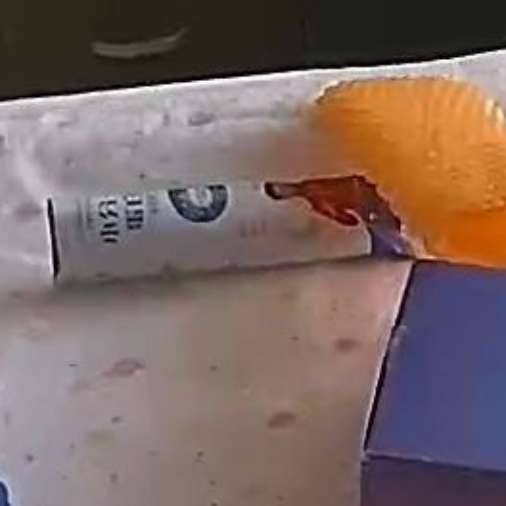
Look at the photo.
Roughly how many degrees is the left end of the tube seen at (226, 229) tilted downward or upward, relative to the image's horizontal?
Down by 4°.

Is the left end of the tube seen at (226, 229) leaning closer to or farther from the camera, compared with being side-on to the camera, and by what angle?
Closer by 15°.

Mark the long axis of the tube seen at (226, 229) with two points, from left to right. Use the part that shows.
(47, 242) and (405, 216)

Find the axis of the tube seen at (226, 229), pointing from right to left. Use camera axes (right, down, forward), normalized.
[-0.96, 0.08, -0.27]

